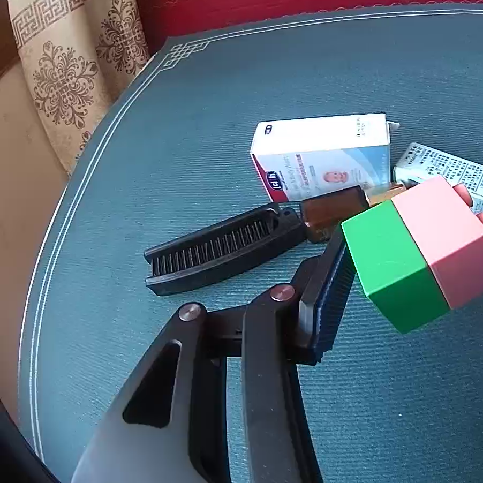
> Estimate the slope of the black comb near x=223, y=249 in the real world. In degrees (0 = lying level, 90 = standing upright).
2 deg
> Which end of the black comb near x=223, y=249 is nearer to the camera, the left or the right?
right
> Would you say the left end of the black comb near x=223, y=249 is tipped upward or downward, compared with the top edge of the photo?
down
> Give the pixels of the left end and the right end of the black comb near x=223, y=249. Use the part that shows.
x=144, y=280 and x=303, y=216
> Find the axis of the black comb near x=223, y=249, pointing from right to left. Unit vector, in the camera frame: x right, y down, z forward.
[-0.91, 0.38, 0.15]
